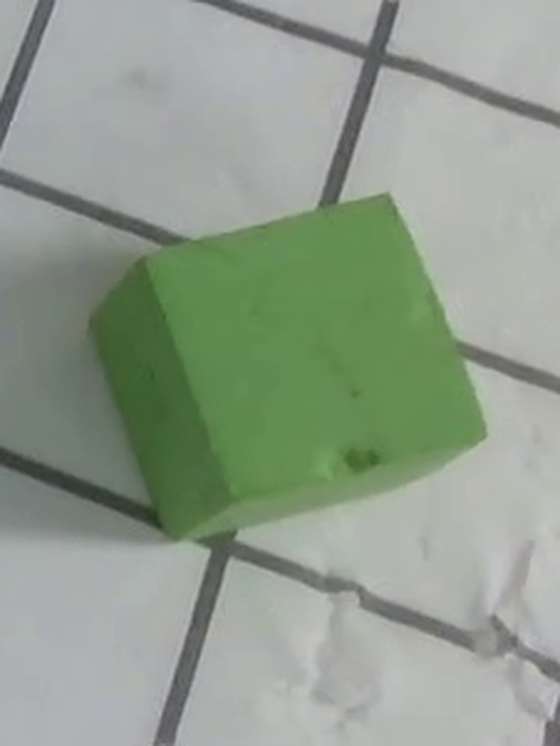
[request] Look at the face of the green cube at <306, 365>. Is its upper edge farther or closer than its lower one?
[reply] Farther
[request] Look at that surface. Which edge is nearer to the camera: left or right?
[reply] Left
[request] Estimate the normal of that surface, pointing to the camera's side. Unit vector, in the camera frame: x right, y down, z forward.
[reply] [0.26, -0.24, -0.93]
